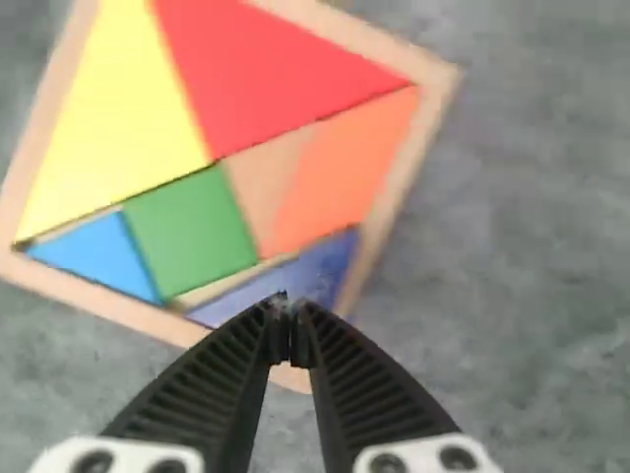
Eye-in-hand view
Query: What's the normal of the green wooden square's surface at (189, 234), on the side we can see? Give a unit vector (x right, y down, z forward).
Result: [0.02, 0.12, -0.99]
